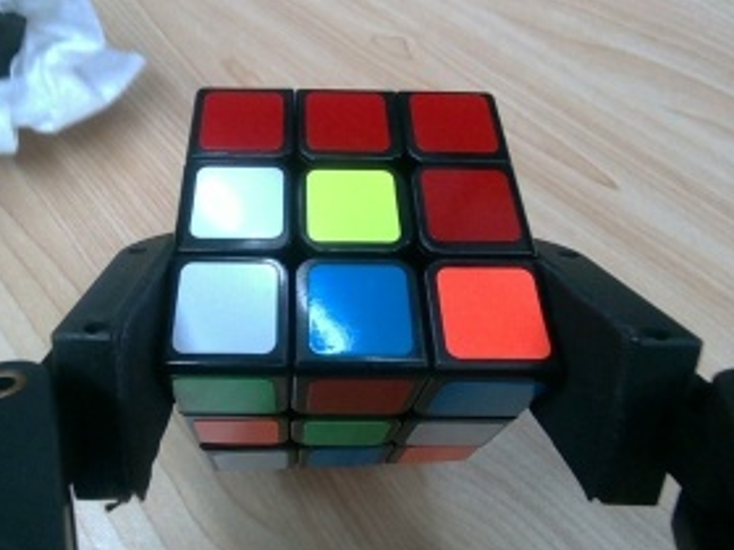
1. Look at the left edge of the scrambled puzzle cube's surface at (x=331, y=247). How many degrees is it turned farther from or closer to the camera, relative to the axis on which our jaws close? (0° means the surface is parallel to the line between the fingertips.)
closer to the camera by 1 degree
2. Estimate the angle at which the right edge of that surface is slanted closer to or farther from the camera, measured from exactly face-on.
farther from the camera by 6 degrees
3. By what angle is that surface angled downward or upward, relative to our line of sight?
upward by 31 degrees
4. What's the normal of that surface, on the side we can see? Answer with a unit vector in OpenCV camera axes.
x=0.14, y=-0.48, z=-0.87
